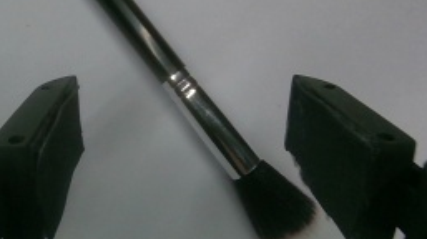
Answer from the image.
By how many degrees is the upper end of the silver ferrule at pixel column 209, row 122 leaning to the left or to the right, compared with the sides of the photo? to the left by 38 degrees
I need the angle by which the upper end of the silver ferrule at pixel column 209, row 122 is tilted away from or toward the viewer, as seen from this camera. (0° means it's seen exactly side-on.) toward the viewer by 7 degrees
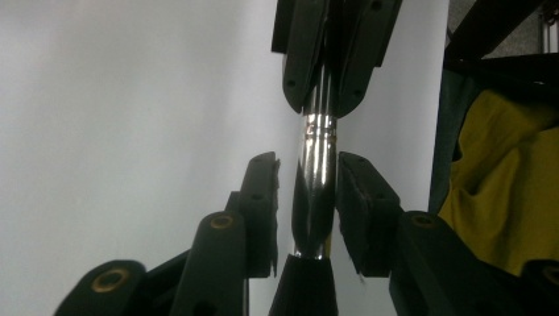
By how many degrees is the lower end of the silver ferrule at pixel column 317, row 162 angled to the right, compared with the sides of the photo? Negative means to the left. -4
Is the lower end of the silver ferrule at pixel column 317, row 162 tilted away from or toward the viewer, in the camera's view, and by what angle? toward the viewer by 4 degrees
